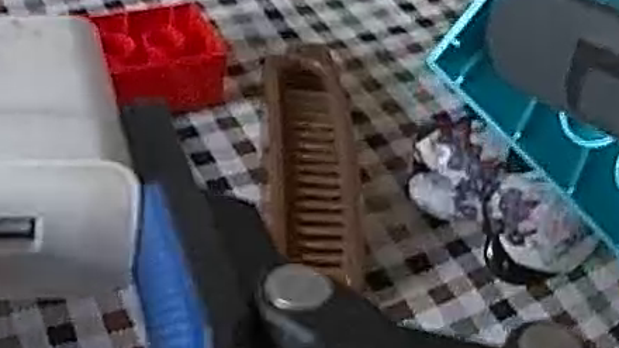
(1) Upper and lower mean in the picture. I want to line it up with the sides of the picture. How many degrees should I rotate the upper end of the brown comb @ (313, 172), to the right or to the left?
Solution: Turn it 6° to the right.
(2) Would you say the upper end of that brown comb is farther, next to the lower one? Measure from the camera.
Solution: Yes.
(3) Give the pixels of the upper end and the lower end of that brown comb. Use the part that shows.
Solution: (296, 47) and (325, 296)
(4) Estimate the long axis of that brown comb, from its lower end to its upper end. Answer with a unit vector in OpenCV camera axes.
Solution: x=-0.09, y=-0.67, z=0.74
